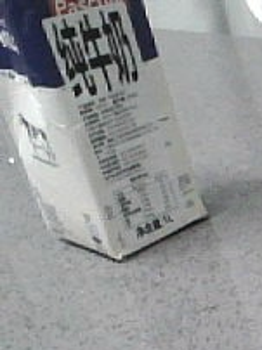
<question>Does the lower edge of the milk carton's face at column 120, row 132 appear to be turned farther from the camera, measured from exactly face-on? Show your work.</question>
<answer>Normal (right, down, forward): x=0.47, y=0.21, z=-0.86
Result: yes</answer>
